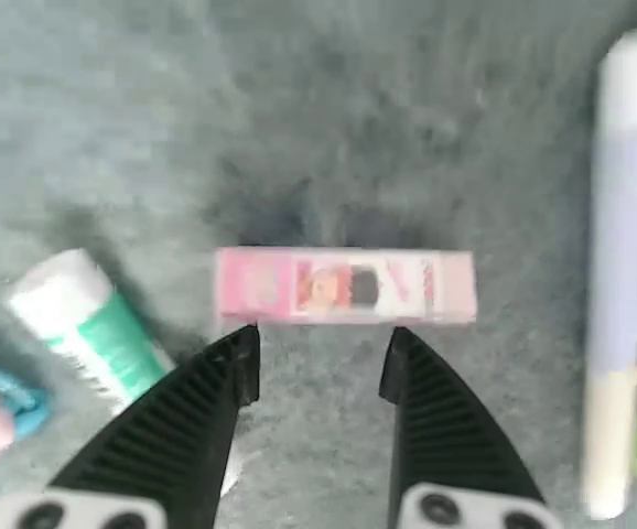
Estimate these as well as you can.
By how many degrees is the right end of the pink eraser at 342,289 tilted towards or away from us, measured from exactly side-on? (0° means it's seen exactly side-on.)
Away from us by 11 degrees

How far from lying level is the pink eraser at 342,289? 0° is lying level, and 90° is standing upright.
7 degrees

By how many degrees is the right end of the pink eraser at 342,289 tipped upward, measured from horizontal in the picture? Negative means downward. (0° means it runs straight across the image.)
0

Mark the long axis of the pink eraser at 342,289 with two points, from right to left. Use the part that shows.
475,289 and 215,288

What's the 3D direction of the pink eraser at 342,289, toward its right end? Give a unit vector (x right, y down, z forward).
x=0.99, y=0.01, z=0.14

